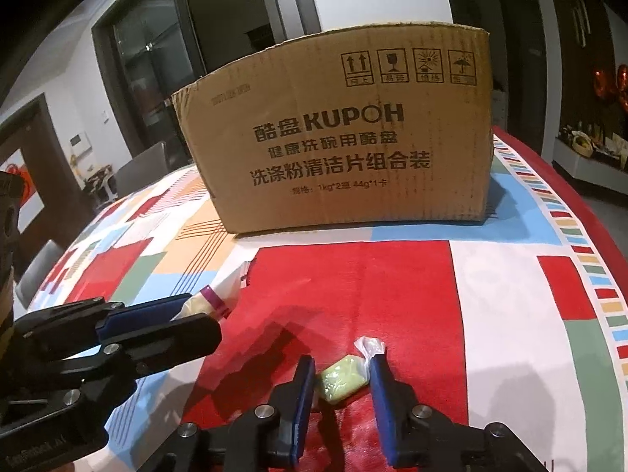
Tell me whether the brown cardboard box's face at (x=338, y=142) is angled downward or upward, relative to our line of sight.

Downward

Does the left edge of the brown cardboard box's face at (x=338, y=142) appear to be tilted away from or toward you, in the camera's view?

Away from me

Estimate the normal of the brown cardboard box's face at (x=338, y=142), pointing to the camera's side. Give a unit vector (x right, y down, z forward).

(-0.22, 0.61, -0.76)

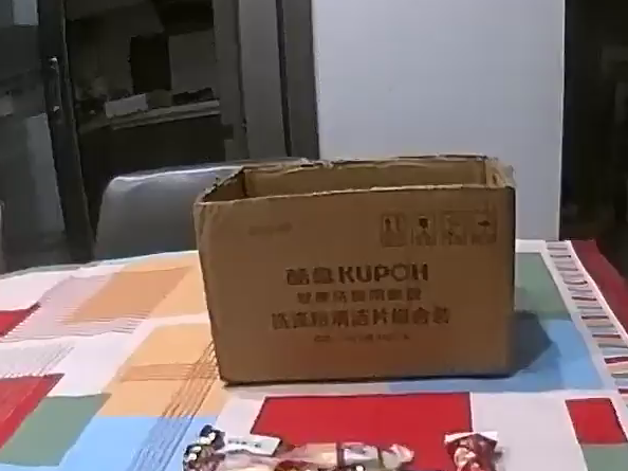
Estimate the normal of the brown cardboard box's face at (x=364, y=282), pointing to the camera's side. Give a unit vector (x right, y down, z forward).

(-0.15, 0.28, -0.95)

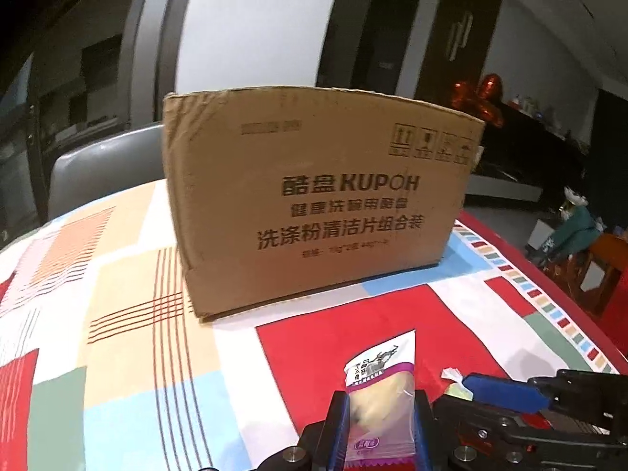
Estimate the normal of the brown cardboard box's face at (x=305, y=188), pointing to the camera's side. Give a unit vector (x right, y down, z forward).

(0.37, 0.46, -0.81)

